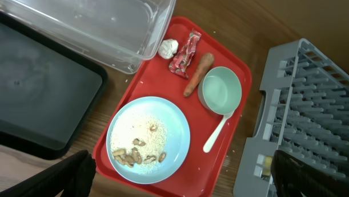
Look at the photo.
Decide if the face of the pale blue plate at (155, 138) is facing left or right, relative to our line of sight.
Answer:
Right
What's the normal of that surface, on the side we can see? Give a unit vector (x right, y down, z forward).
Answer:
x=0.39, y=-0.08, z=-0.92
